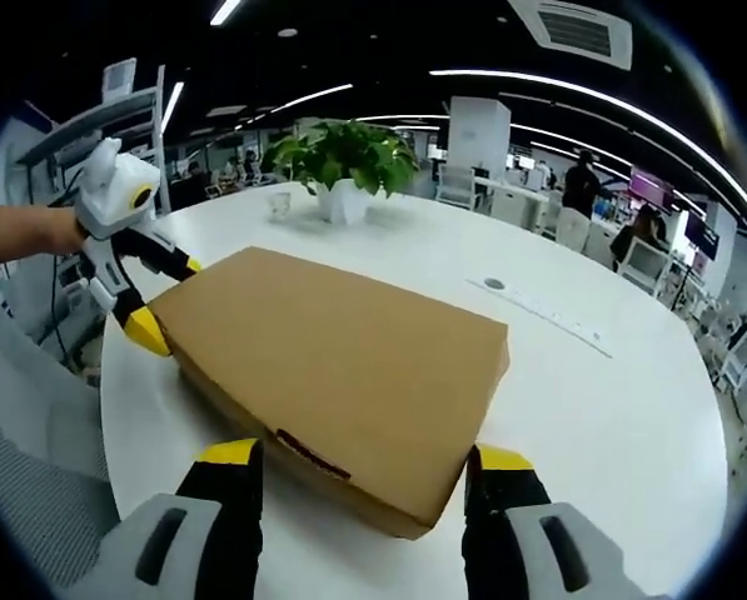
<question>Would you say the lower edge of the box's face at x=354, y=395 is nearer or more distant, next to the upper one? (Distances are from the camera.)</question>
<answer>nearer</answer>
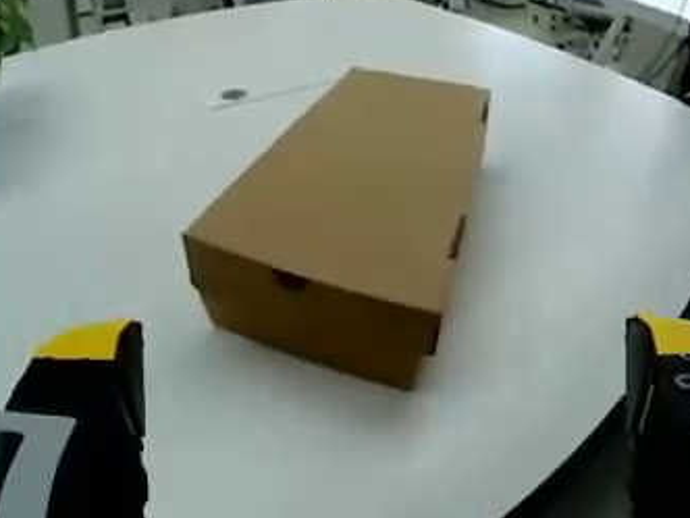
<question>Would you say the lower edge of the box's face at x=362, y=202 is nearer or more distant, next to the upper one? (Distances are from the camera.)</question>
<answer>nearer</answer>
